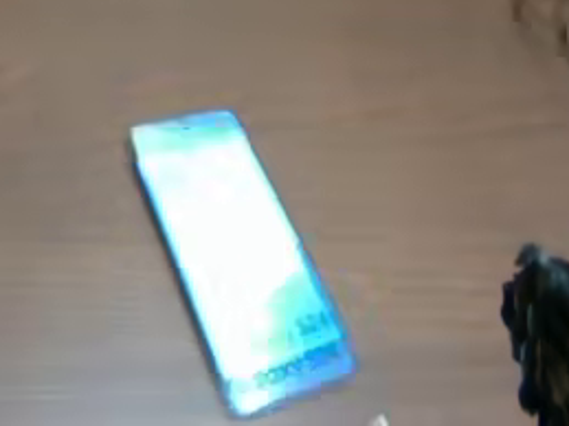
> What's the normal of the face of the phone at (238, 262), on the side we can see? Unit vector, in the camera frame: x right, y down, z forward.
[0.30, -0.53, -0.80]
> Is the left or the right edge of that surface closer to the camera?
The left edge.
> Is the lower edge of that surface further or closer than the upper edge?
Closer.
